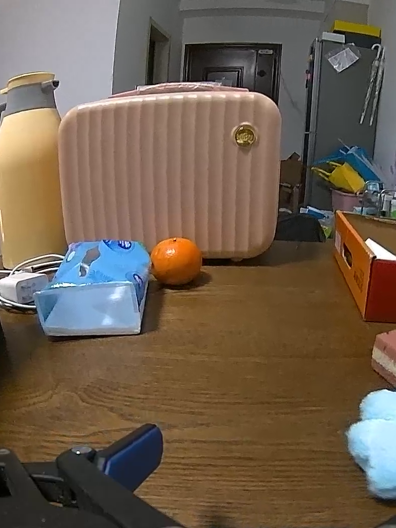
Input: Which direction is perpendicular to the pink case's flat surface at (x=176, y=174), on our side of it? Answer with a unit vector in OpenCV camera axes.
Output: [-0.11, 0.34, -0.93]
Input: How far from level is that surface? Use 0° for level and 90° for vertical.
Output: 90 degrees.
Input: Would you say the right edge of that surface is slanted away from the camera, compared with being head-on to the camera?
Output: Nope.
